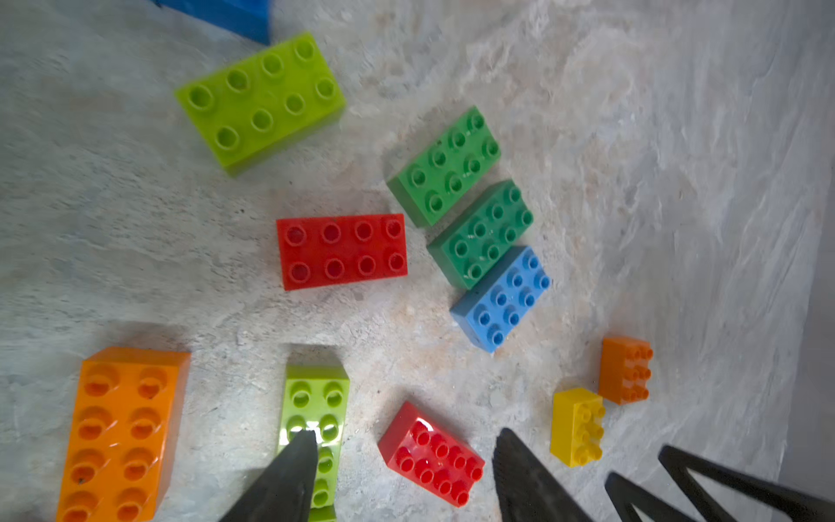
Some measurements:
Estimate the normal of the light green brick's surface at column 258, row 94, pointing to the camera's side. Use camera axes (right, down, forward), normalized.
x=0.40, y=0.07, z=-0.91
